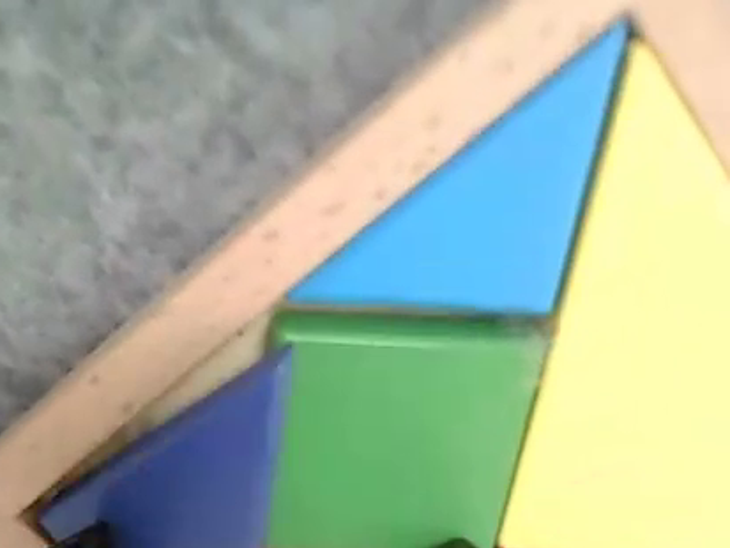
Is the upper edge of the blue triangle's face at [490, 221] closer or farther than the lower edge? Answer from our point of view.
closer

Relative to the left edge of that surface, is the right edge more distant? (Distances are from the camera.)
yes

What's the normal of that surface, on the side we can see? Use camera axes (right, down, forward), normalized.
x=0.14, y=0.31, z=-0.94

